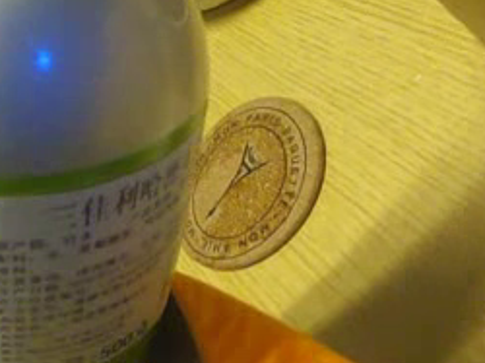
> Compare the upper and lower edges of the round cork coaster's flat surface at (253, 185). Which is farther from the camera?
Upper.
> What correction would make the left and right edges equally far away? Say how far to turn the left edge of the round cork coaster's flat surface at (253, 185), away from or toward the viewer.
Turn it 40° toward the viewer.
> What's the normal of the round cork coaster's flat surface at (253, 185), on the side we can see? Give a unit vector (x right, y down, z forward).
x=-0.63, y=-0.30, z=-0.72
